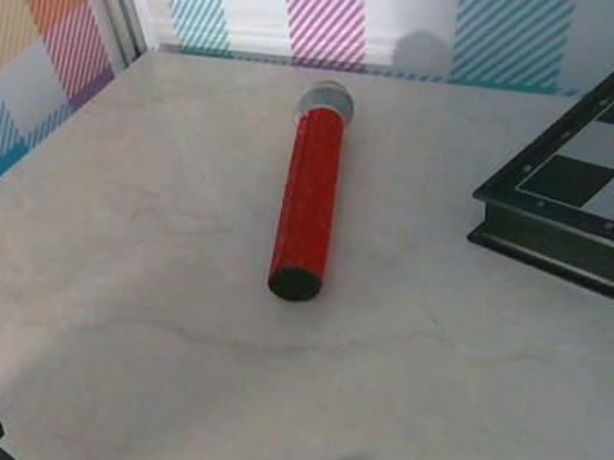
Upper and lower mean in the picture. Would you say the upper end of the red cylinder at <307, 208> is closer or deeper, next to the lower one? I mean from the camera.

deeper

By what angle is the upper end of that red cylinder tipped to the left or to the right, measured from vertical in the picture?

9° to the right

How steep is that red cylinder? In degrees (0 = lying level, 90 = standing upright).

2°

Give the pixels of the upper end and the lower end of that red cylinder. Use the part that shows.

<324, 107> and <292, 300>

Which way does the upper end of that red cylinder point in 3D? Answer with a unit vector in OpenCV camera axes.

[0.09, -0.70, 0.71]

